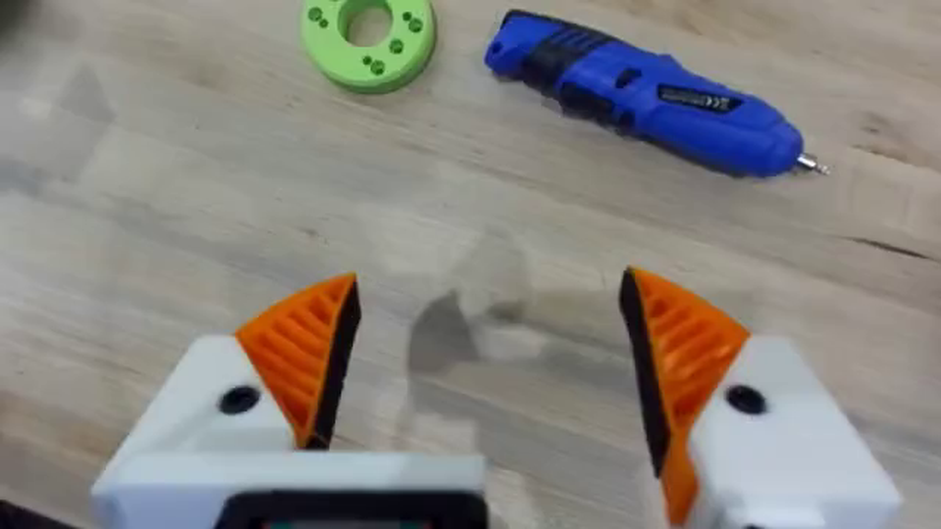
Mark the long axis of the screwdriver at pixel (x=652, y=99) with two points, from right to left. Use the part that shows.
(x=827, y=174) and (x=493, y=31)
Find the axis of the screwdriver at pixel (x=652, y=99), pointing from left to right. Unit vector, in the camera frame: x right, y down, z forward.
(0.89, 0.44, -0.14)
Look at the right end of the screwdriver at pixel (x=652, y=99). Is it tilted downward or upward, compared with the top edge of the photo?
down
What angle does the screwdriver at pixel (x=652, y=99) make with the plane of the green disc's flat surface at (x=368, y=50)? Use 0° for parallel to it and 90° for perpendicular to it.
4°
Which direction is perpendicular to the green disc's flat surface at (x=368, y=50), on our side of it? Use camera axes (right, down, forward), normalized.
(-0.06, -0.05, -1.00)
